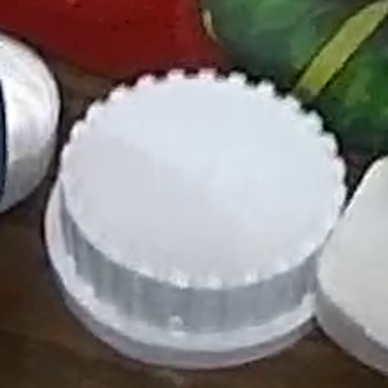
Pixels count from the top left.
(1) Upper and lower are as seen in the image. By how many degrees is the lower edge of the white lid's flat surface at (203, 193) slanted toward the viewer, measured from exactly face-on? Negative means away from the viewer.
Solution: 35
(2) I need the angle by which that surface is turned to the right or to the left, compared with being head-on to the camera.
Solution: 2° to the right
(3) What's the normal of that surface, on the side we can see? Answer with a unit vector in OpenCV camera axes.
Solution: [0.02, -0.58, -0.82]
